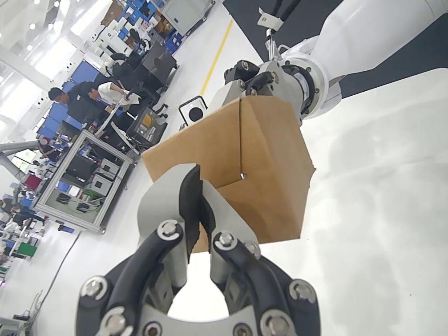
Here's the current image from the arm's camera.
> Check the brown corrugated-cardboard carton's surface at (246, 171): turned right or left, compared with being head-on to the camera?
left
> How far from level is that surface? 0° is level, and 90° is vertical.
52°
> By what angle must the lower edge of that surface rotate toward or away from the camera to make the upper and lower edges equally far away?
turn it toward the camera by 12°
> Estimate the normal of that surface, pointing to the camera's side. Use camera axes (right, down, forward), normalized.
(-0.25, 0.20, -0.95)
